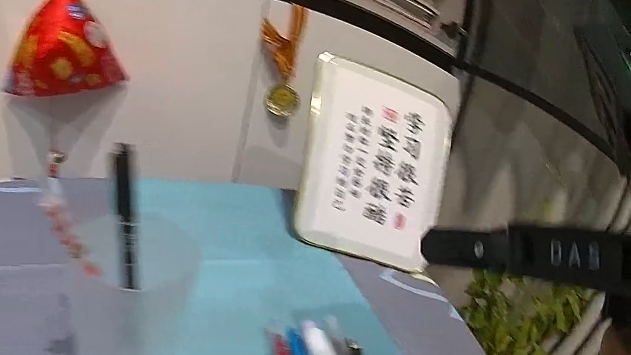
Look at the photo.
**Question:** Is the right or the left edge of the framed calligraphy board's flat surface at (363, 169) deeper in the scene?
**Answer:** right

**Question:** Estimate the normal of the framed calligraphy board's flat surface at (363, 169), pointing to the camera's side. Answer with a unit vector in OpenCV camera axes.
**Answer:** x=0.27, y=-0.05, z=-0.96

